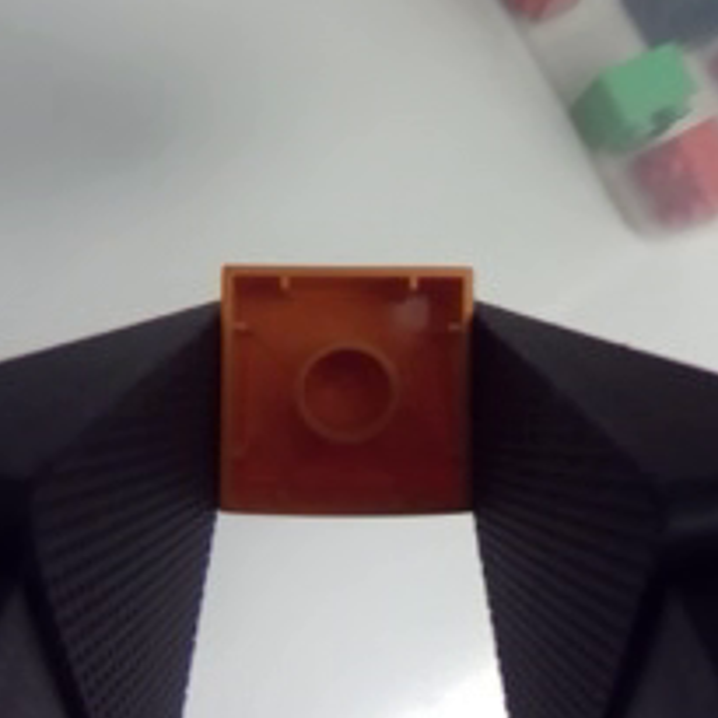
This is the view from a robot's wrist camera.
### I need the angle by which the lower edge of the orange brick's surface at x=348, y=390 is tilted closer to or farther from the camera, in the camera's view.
8° farther from the camera.

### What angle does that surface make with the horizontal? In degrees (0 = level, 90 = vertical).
15°.

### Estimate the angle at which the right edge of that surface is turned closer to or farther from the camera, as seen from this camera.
3° closer to the camera.

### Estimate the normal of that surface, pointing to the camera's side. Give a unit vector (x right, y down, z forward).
(-0.04, 0.10, -0.99)

